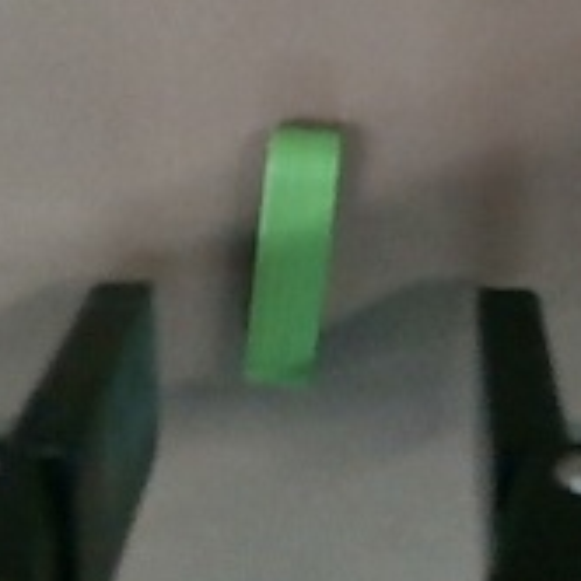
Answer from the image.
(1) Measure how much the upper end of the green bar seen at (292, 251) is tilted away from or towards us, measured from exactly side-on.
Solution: 22° towards.
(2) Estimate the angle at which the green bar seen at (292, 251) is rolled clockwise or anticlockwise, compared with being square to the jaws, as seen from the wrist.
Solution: 8° clockwise.
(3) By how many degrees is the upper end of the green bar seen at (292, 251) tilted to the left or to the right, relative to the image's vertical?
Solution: 7° right.
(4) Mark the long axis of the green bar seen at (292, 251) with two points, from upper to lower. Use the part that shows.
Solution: (308, 125) and (276, 384)
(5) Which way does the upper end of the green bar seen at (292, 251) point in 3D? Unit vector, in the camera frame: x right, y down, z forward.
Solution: [0.10, -0.91, -0.39]
